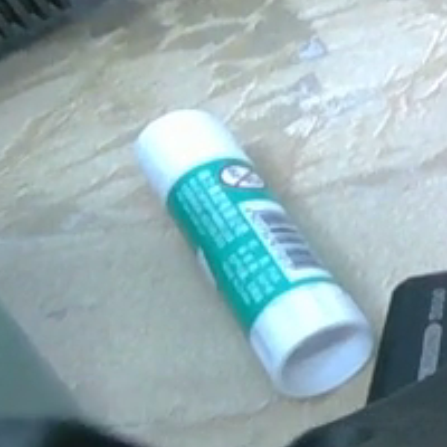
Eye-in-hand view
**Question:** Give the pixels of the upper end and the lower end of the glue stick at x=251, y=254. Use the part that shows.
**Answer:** x=161, y=117 and x=338, y=385

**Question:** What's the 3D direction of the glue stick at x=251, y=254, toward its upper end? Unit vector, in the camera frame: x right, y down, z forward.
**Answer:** x=-0.35, y=-0.60, z=0.72

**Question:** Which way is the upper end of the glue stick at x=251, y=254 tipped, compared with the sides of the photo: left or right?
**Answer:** Left.

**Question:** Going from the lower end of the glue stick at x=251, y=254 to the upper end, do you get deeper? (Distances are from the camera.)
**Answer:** Yes.

